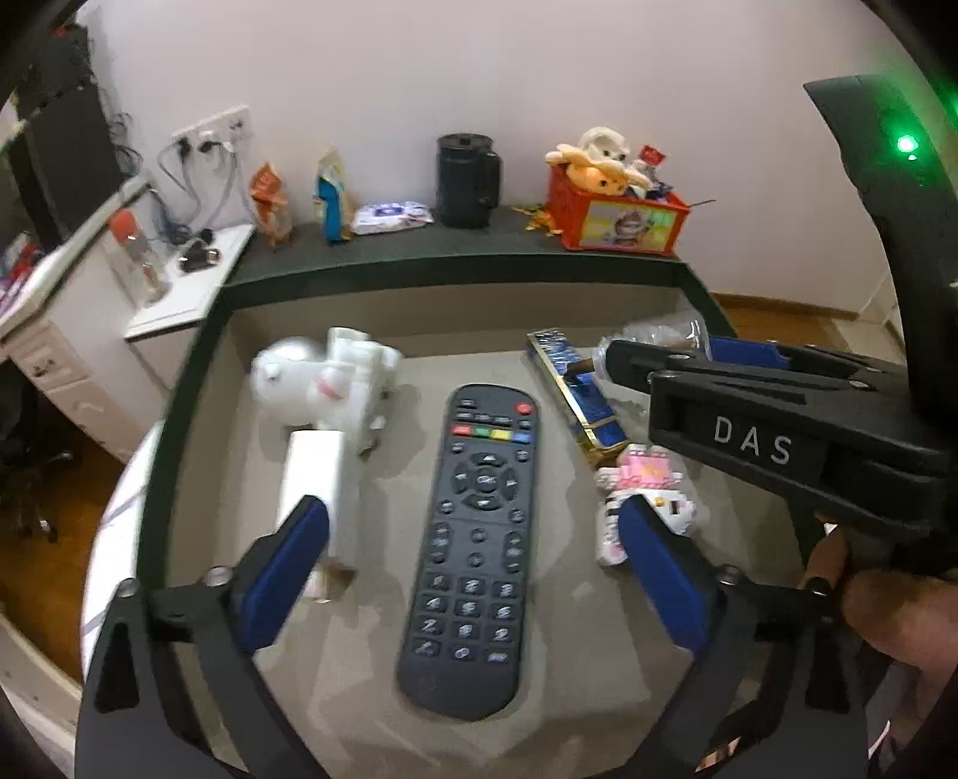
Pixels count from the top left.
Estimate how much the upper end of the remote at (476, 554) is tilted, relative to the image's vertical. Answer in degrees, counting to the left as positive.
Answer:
-8
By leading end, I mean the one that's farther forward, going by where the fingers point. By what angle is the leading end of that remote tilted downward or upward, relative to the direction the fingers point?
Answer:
37° up
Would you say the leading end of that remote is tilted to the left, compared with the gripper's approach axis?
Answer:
no
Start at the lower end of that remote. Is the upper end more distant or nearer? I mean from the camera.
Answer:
more distant
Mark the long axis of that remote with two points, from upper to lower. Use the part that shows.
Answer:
(497, 385) and (451, 718)
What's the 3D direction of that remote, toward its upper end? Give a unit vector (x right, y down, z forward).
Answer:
(0.12, -0.78, 0.62)
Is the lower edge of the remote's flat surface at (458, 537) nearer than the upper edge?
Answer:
yes
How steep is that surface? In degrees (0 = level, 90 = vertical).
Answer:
4°
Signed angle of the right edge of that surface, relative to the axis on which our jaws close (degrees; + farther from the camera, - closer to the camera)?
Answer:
1
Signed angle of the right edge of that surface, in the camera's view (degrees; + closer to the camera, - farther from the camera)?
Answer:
0
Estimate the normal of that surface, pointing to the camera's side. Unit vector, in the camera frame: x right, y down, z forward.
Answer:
(0.05, -0.63, -0.78)
